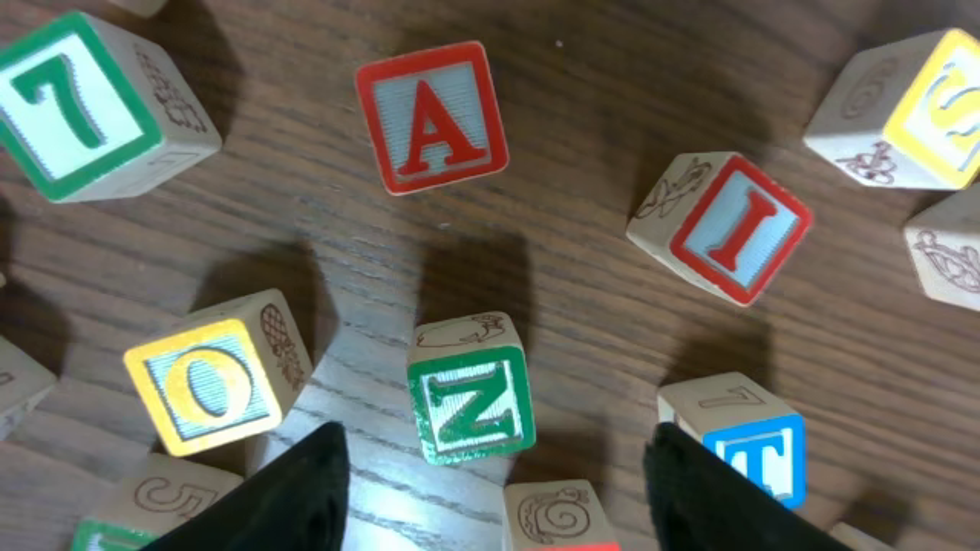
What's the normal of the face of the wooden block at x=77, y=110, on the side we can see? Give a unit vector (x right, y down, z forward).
x=0.08, y=0.20, z=-0.98

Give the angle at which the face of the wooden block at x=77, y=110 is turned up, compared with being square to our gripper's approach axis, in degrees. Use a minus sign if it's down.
14

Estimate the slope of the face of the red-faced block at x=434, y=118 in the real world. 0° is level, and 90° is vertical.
0°

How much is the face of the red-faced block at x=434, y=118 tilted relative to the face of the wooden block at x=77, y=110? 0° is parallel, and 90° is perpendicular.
0°

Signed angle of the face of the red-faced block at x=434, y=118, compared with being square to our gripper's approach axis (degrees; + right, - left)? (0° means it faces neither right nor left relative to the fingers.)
6

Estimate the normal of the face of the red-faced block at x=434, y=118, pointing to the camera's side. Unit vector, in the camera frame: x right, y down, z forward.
x=0.09, y=0.20, z=-0.98

